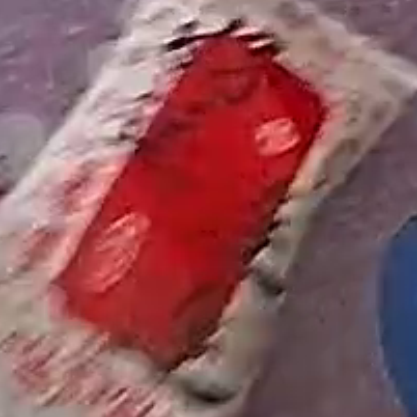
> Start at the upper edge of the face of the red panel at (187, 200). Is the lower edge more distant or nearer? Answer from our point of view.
nearer
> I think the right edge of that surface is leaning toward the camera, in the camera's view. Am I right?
no
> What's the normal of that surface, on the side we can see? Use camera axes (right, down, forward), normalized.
x=0.29, y=-0.36, z=-0.89
